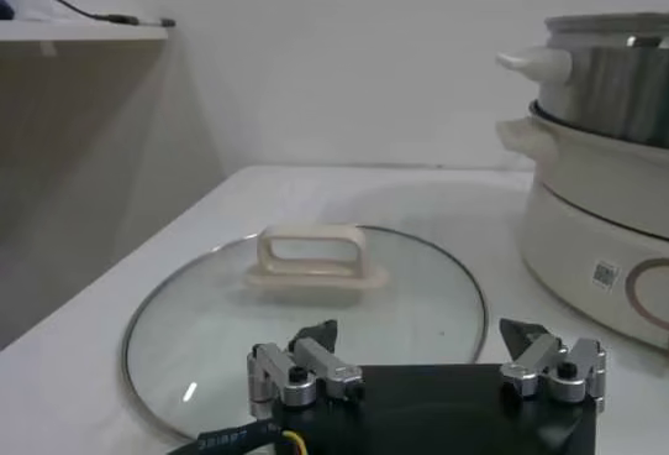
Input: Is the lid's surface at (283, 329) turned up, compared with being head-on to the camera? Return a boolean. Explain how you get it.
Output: Normal (right, down, forward): [-0.07, -0.89, -0.45]
Result: true
